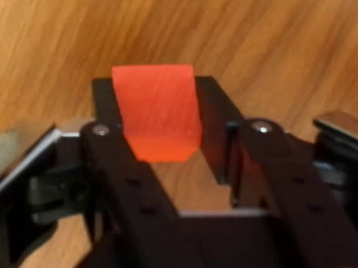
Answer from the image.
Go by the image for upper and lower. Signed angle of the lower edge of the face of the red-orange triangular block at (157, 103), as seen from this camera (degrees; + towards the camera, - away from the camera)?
21
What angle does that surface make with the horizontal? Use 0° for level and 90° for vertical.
44°
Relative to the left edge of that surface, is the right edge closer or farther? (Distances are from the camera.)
farther
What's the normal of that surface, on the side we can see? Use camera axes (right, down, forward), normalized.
[0.17, -0.29, -0.94]
